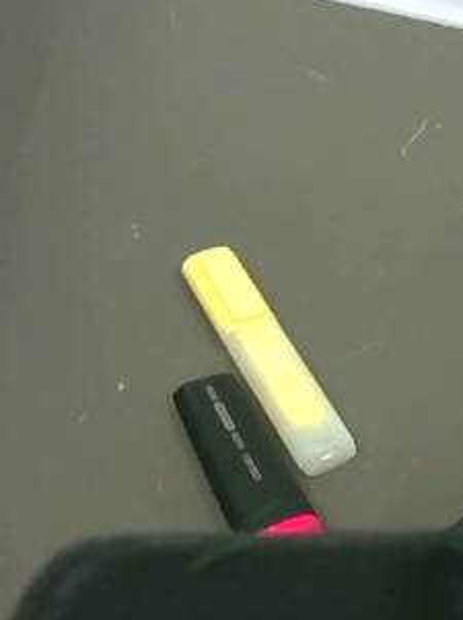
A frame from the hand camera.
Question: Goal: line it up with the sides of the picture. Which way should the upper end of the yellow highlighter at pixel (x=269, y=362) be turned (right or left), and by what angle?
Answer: Turn it right by 32°

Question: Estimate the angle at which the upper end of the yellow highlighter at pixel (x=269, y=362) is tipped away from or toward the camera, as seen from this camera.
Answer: Away by 28°

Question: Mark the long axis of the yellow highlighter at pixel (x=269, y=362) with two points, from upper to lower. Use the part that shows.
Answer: (x=199, y=251) and (x=336, y=468)

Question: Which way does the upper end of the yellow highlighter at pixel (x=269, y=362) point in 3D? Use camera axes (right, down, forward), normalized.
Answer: x=-0.42, y=-0.74, z=0.52

